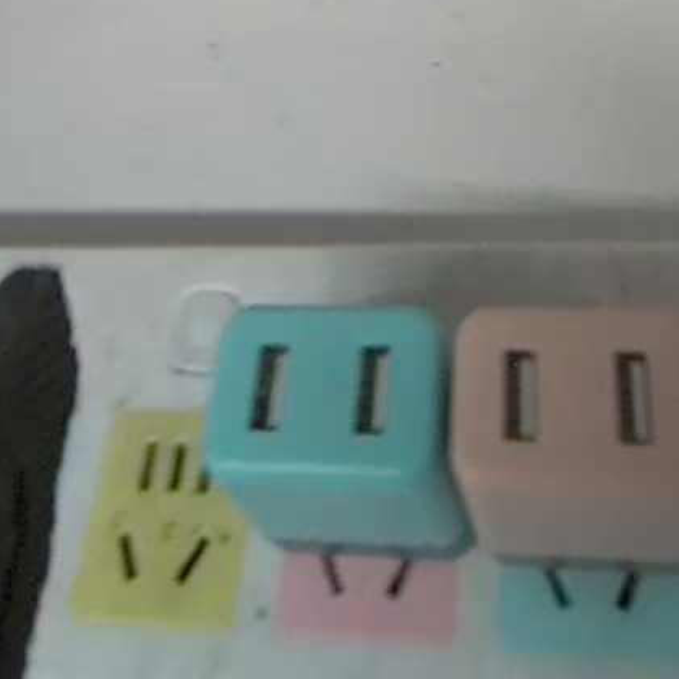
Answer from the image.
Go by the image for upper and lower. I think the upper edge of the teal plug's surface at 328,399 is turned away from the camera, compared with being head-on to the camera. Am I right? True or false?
True.
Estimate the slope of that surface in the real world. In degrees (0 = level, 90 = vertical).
0 deg.
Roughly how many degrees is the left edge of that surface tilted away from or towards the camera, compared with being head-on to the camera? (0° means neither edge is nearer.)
Away from the camera by 17 deg.
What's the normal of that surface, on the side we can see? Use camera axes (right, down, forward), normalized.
(-0.27, -0.31, -0.91)
